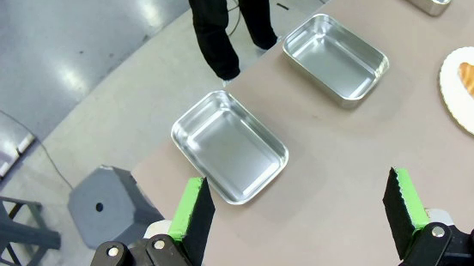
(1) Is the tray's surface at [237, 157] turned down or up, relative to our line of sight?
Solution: up
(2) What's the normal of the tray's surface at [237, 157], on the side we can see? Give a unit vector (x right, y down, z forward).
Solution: (-0.15, -0.34, -0.93)
